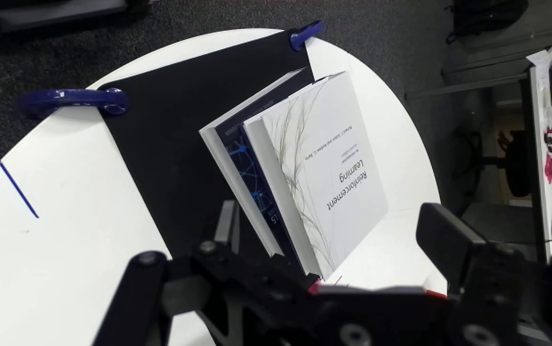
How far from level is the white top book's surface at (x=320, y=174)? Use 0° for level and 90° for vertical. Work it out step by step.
Normal (right, down, forward): x=0.66, y=-0.01, z=-0.75
Up: x=0.67, y=0.02, z=-0.74
Result: 2 degrees

